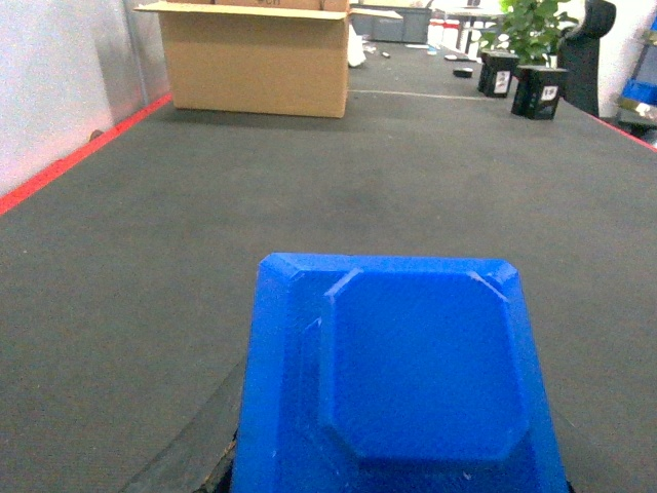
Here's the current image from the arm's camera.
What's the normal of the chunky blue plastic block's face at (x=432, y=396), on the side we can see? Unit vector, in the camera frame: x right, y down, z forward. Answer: x=0.06, y=-0.29, z=-0.96
